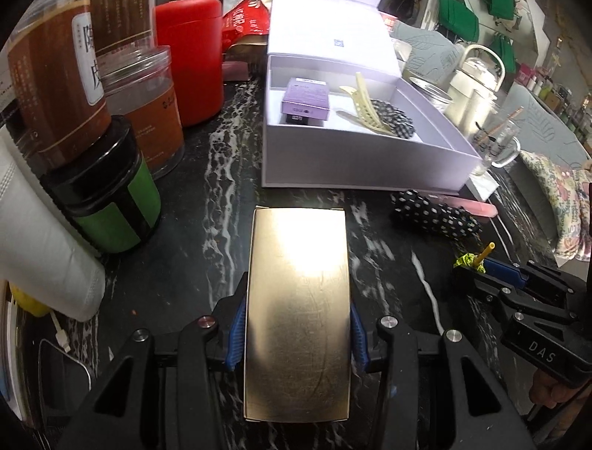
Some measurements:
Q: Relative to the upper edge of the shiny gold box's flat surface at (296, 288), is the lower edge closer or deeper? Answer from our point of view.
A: Closer
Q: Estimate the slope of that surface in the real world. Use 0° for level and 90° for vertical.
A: 7 degrees
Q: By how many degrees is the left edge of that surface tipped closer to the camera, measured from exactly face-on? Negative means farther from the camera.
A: 2
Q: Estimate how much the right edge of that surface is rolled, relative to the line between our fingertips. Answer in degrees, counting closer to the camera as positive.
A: -1
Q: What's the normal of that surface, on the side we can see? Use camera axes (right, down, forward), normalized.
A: (0.03, -0.49, -0.87)
